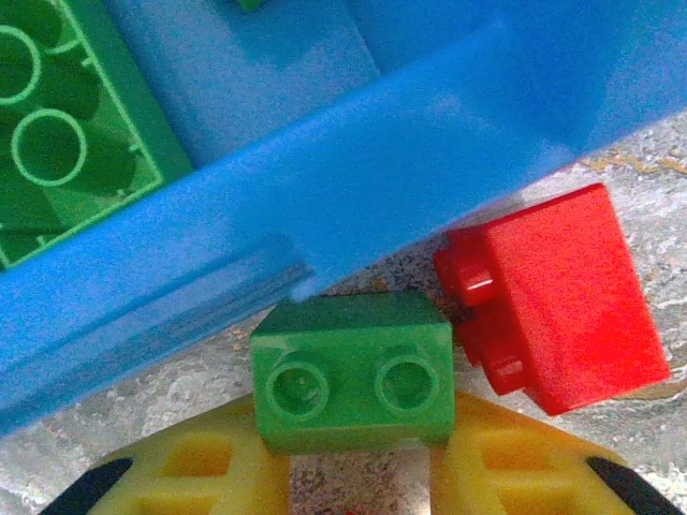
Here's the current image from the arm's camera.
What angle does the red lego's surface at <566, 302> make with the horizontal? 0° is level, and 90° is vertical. 4 degrees
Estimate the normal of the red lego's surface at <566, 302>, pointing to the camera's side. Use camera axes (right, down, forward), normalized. x=-0.09, y=0.03, z=-1.00
